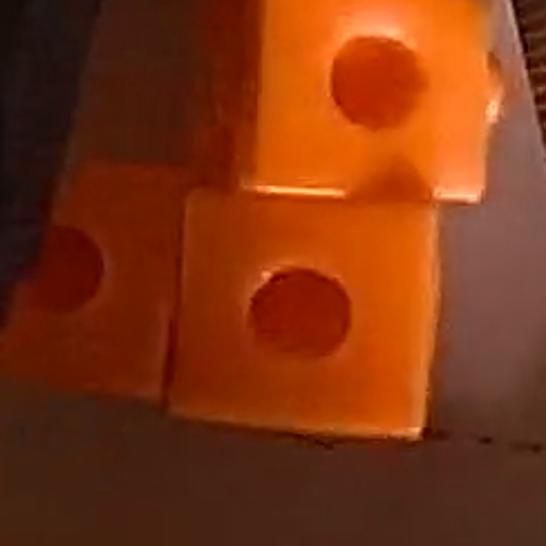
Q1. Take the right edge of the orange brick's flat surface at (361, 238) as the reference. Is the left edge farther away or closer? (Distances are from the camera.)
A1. Closer.

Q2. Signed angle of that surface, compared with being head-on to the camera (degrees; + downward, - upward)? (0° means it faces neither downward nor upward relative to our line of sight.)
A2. 12

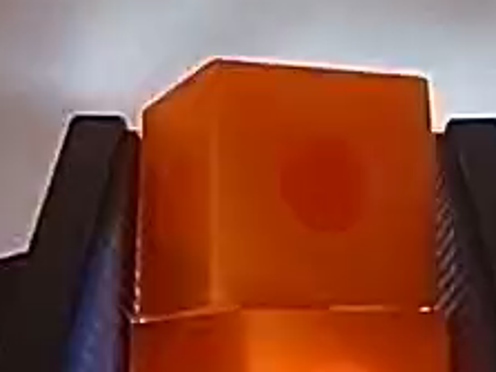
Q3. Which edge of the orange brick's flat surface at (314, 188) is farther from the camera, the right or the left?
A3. The right edge.

